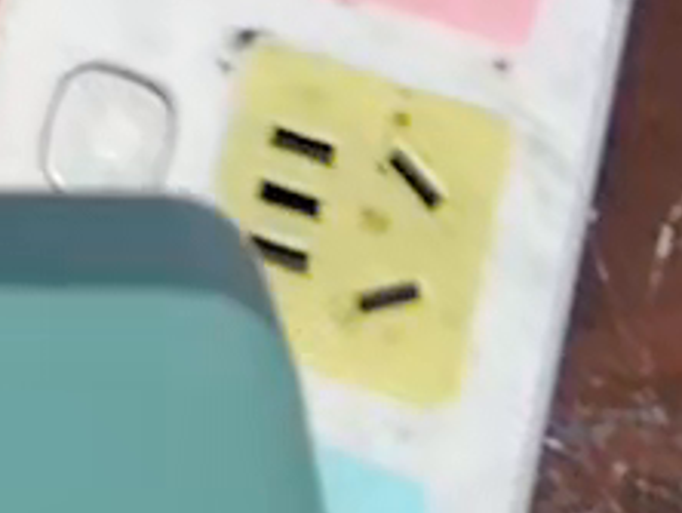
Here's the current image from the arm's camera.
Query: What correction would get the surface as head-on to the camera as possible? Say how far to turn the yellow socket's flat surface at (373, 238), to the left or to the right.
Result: Turn it 6 degrees left
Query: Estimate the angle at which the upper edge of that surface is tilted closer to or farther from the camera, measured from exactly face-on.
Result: 1 degree closer
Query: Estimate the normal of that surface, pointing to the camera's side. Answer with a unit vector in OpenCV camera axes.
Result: x=0.10, y=0.03, z=-1.00
